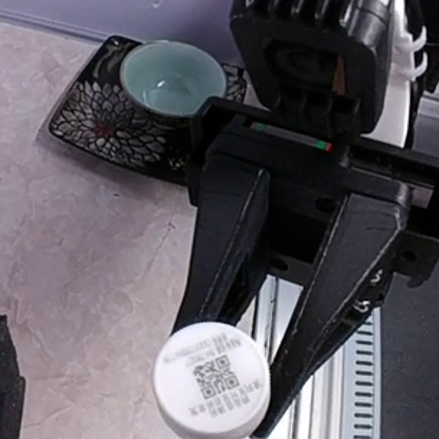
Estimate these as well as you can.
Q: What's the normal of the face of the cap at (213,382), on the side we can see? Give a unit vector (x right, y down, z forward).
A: [0.00, -0.41, -0.91]
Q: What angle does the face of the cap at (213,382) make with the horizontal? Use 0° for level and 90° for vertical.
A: 14 degrees.
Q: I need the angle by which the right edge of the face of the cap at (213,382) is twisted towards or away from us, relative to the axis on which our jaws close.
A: 2 degrees away from us.
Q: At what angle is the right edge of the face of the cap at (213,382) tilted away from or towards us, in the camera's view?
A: 1 degree towards us.
